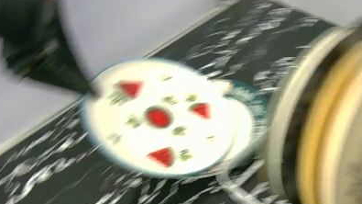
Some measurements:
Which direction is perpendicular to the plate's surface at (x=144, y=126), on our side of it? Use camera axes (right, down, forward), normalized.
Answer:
[0.09, -0.71, -0.70]
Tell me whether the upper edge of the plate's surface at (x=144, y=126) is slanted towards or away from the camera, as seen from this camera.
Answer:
away from the camera
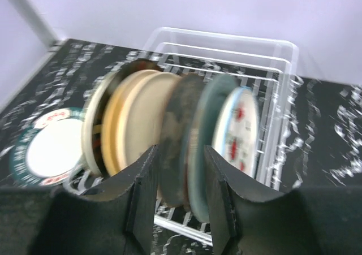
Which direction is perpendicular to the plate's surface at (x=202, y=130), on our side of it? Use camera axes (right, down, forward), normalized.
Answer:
[0.86, 0.06, -0.51]
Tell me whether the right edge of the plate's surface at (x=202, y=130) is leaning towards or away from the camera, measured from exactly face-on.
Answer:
away from the camera
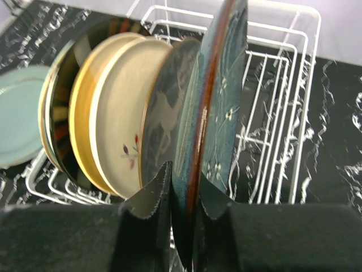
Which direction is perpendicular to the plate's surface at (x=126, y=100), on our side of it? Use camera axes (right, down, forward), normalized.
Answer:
[0.86, 0.17, -0.48]
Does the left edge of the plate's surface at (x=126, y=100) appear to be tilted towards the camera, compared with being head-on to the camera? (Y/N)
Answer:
Y
